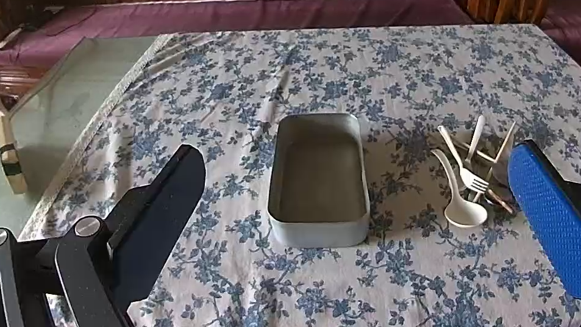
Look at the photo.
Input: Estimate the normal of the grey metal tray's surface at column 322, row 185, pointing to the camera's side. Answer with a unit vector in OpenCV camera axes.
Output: [-0.11, -0.69, -0.71]
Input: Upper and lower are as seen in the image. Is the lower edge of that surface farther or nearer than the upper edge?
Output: Nearer
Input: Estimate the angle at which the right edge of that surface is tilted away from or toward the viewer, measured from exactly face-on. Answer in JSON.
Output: {"direction": "toward", "degrees": 4}
